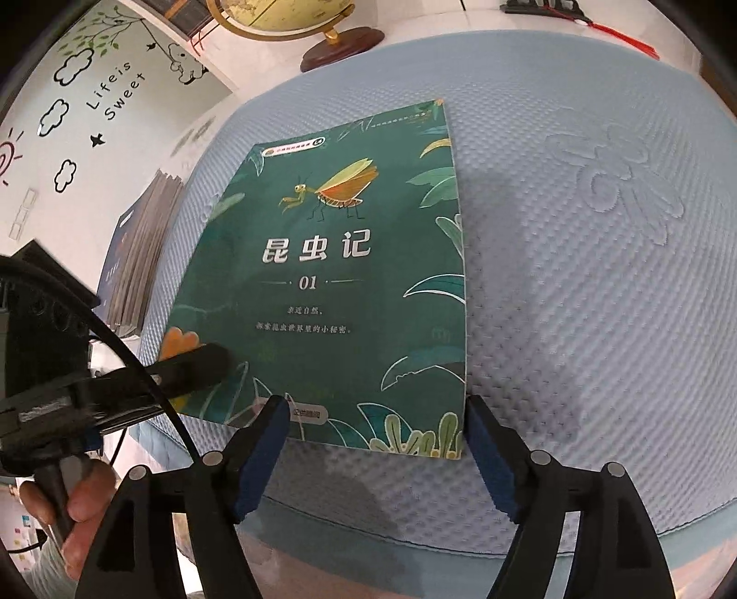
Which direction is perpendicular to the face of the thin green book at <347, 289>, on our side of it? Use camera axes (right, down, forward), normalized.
[-0.30, -0.35, -0.89]
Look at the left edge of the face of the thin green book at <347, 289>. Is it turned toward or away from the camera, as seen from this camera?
Away.
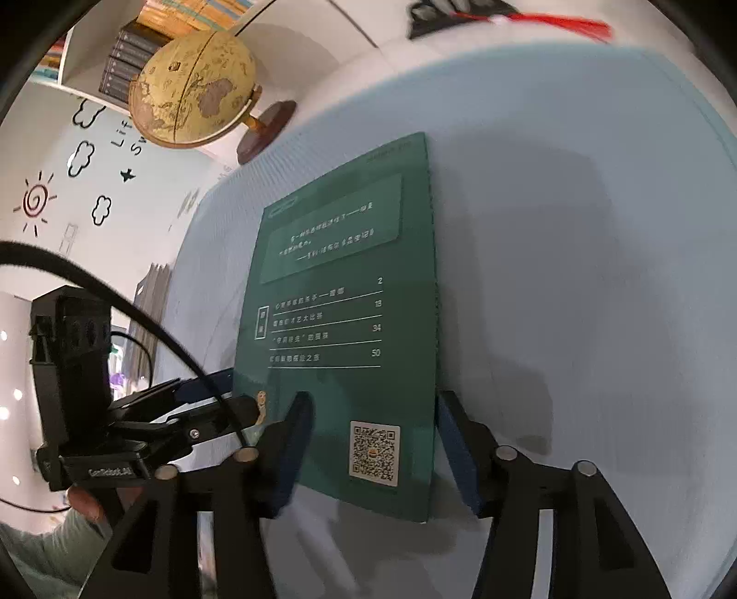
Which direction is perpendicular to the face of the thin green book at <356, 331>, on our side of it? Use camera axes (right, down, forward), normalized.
[-0.55, -0.35, -0.75]
